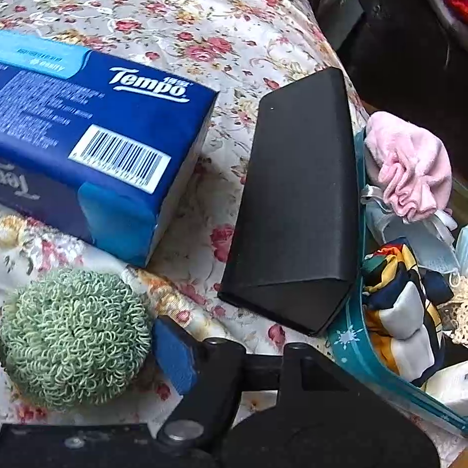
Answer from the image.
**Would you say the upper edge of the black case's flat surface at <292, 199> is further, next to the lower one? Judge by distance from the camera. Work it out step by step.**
Normal (right, down, forward): x=-0.54, y=-0.57, z=-0.62
Result: yes

